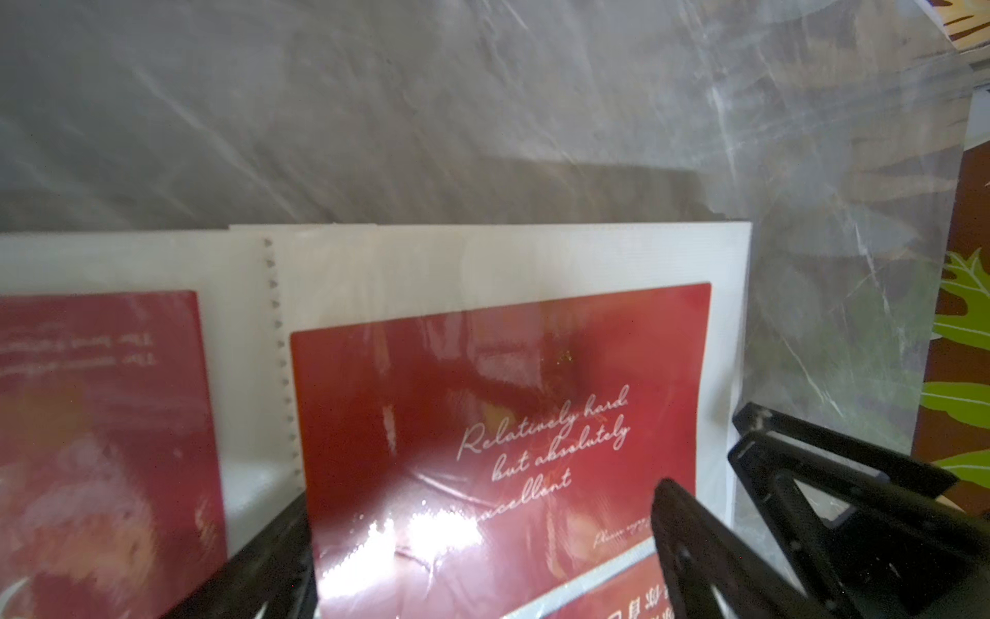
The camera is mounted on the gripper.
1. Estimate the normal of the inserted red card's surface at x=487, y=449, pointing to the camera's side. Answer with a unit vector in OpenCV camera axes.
(0.44, 0.09, -0.89)
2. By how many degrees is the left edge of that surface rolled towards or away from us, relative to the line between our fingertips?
26° towards us
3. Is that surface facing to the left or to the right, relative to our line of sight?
to the right
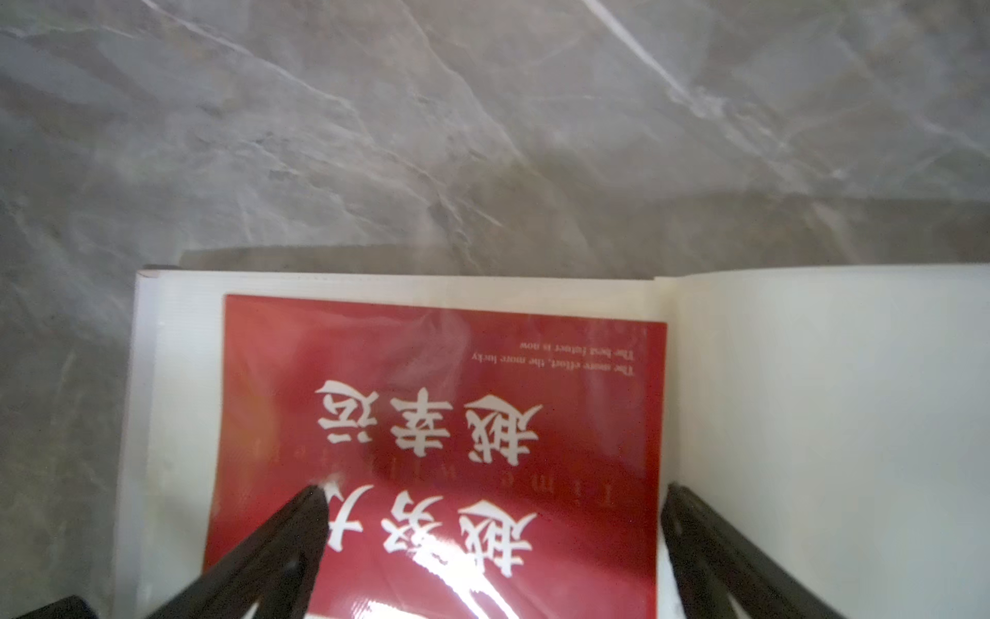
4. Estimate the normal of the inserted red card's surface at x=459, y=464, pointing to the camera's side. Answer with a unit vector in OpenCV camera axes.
(-0.14, -0.08, -0.99)
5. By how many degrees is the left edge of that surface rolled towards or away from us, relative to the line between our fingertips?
8° away from us
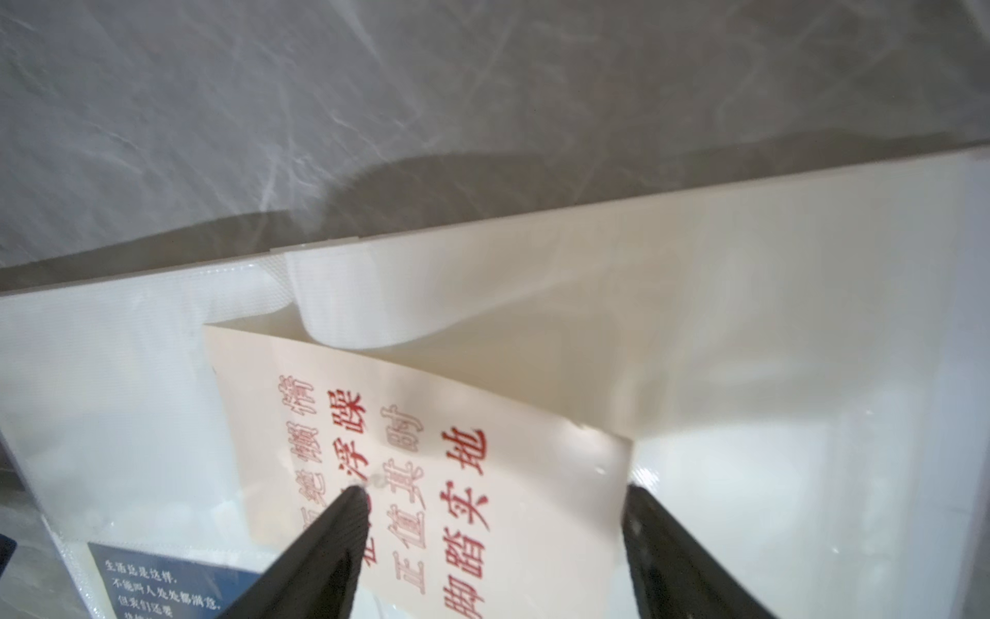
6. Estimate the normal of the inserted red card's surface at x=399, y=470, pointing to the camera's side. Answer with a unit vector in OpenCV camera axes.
(-0.33, 0.22, -0.92)
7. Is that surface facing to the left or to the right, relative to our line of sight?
to the left
